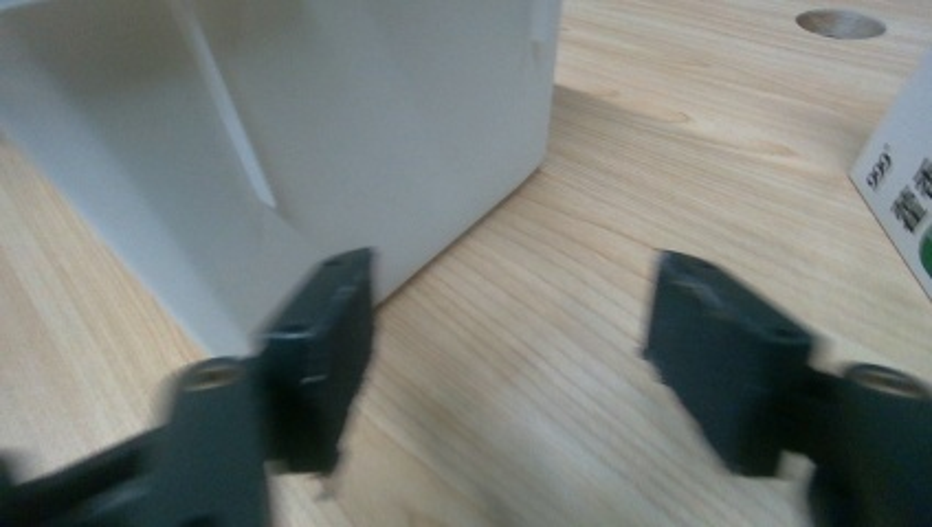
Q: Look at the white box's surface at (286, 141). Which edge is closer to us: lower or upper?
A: Upper
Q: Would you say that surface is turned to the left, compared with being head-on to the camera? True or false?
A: False
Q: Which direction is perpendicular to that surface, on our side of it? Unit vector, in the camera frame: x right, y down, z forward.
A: (0.75, 0.45, -0.48)
